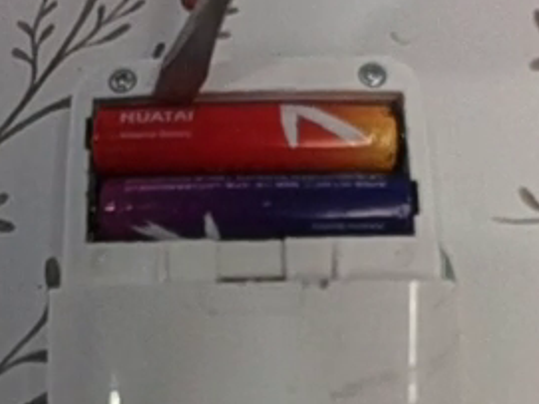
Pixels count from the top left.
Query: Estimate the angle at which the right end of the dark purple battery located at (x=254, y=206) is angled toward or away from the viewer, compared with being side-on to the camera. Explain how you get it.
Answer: Ends: right (x=414, y=205); left (x=93, y=212)
Axis, left to right (right, down, forward): (1.00, -0.02, 0.02)
Result: 0°.
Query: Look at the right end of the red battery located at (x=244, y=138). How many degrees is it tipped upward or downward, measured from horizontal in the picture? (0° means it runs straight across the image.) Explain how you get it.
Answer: Ends: right (x=398, y=140); left (x=90, y=142)
Result: 0°.
